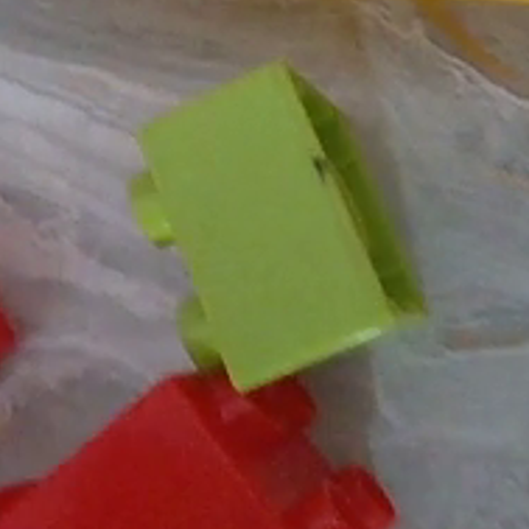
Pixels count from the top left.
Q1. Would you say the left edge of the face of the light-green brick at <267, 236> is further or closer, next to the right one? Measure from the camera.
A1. Further

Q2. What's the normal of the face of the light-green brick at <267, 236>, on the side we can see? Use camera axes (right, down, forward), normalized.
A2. [-0.28, -0.04, -0.96]

